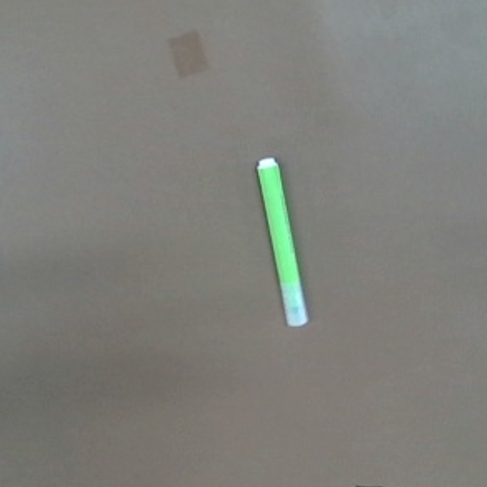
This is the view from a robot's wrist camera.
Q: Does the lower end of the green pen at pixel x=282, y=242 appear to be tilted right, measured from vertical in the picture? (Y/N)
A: Y
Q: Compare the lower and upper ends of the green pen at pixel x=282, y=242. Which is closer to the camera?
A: upper
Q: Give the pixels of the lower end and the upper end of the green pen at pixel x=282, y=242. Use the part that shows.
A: x=299, y=326 and x=265, y=158
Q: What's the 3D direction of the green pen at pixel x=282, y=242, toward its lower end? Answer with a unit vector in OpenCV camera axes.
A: x=0.21, y=0.96, z=0.21
